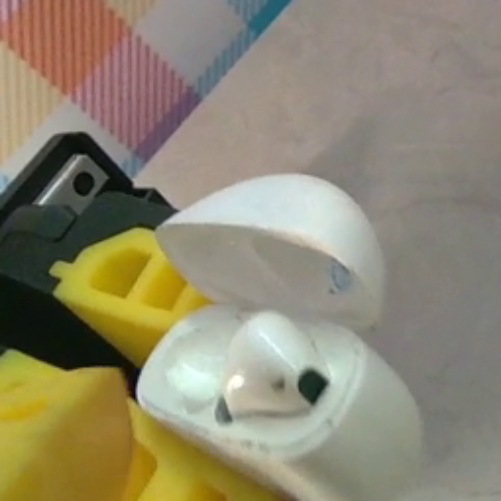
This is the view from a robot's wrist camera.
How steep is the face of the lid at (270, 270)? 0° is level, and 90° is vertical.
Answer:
71 degrees
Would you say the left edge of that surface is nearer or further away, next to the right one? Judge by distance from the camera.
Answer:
further away
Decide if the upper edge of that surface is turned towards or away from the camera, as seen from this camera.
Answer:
towards
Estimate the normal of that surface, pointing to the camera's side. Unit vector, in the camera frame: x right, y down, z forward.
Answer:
(-0.61, 0.65, -0.46)
